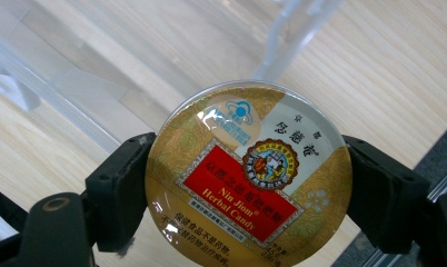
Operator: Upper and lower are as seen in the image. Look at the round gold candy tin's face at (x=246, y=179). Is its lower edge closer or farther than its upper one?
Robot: farther
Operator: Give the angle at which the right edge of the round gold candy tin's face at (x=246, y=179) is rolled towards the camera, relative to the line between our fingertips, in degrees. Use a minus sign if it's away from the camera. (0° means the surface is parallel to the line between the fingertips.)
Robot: 2
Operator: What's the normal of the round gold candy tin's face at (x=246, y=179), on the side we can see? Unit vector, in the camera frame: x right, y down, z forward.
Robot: x=-0.02, y=0.22, z=-0.98
